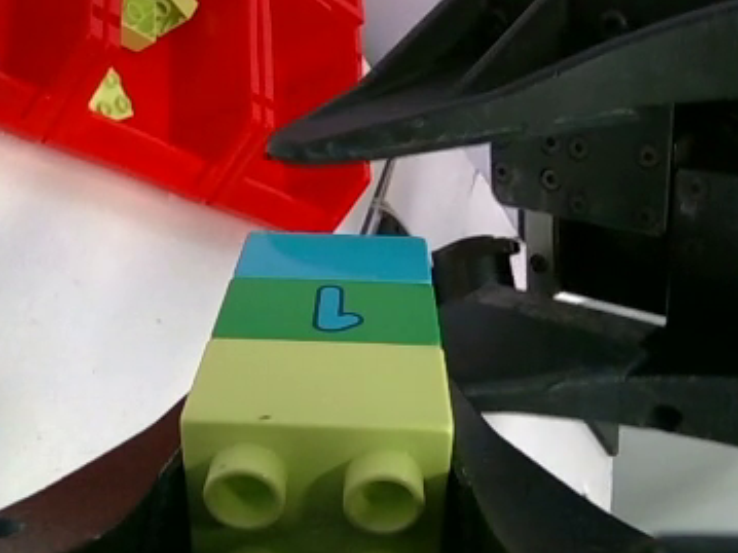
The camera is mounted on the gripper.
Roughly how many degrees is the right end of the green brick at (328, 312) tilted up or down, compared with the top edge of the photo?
Down by 3°
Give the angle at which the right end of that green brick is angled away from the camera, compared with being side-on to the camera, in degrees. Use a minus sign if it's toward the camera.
-6
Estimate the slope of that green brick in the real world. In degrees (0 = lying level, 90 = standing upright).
56°
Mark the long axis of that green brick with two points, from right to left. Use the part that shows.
(439, 317) and (215, 307)
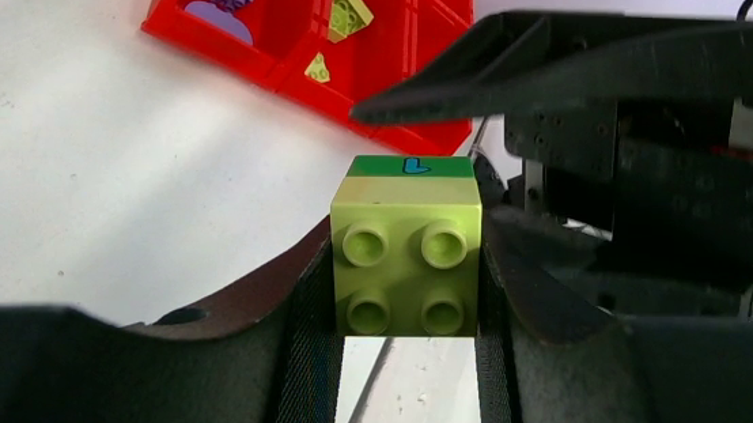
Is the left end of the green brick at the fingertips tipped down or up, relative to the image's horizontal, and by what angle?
0°
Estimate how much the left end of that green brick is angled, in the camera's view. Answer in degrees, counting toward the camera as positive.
6
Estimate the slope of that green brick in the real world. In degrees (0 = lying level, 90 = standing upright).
43°
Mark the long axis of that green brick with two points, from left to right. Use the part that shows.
(348, 167) and (473, 167)
